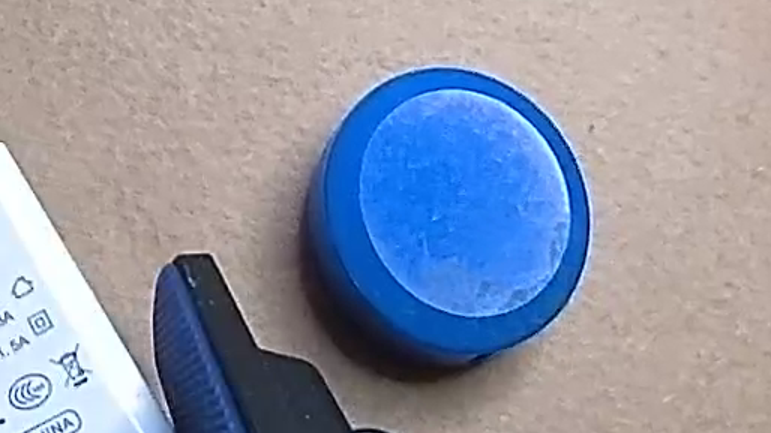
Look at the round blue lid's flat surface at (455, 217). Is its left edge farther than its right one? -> no
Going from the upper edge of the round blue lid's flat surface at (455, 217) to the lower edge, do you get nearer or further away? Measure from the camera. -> nearer
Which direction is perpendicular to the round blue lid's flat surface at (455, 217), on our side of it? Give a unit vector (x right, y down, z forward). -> (0.32, -0.31, -0.90)
